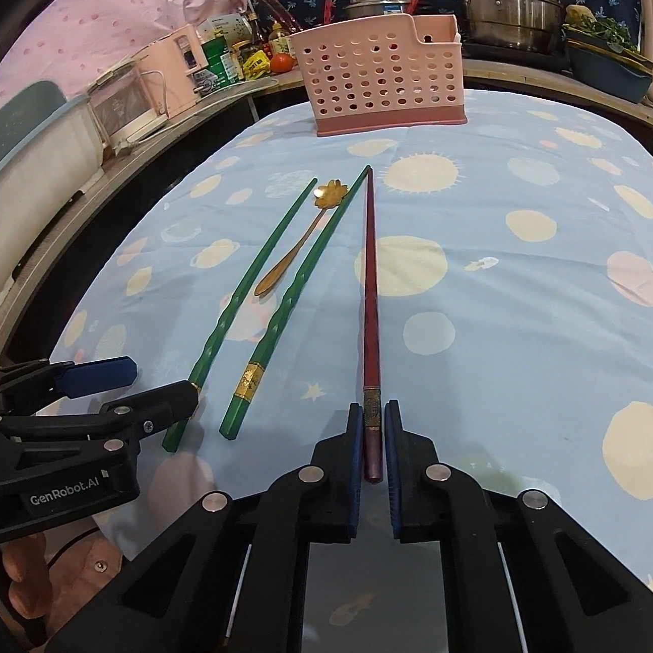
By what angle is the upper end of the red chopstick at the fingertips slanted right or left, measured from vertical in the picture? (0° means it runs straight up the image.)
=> Left by 1 degree.
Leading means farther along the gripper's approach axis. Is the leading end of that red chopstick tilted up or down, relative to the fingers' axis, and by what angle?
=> Up by 41 degrees.
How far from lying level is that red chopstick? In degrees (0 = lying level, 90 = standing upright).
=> 1 degree.
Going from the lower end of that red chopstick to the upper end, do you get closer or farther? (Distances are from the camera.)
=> Farther.
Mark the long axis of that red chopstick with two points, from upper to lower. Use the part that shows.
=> (369, 168) and (373, 483)
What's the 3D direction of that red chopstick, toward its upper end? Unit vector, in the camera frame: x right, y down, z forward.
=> [0.07, -0.80, 0.59]
